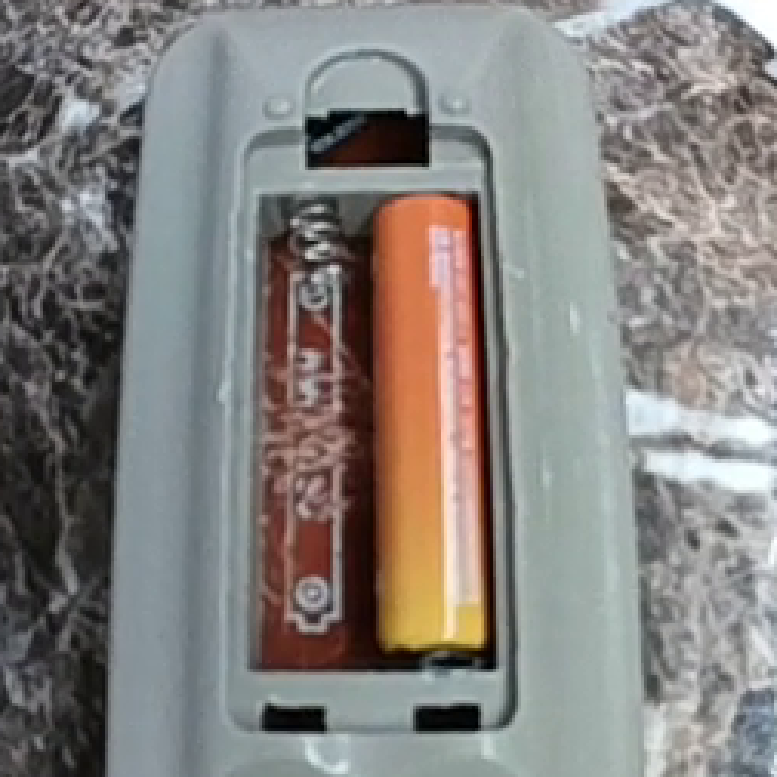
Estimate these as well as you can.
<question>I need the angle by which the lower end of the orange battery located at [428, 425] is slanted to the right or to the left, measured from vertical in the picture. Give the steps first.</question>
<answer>Ends: lower [434, 655]; upper [420, 196]
Result: 2° right.</answer>
